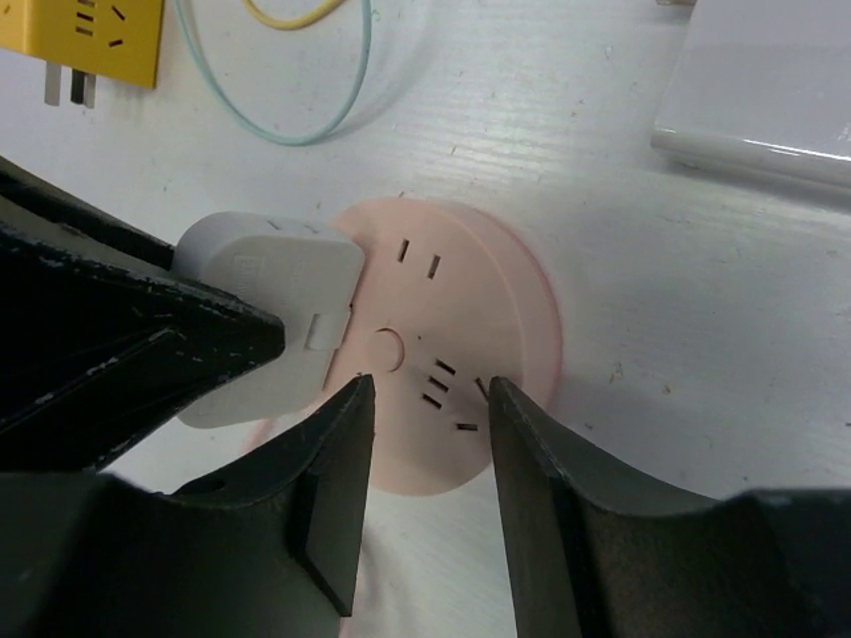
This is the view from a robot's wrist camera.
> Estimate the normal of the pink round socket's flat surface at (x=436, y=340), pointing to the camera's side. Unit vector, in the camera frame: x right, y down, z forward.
x=-0.57, y=0.11, z=-0.82
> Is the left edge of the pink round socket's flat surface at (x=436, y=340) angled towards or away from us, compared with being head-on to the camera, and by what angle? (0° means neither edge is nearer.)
Away by 34 degrees.
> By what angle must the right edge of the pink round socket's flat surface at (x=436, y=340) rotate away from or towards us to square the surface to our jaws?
Turn it away from us by 33 degrees.
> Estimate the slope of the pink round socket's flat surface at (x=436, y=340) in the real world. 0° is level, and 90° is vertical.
1 degree.
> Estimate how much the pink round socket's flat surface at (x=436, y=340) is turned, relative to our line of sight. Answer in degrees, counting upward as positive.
-10
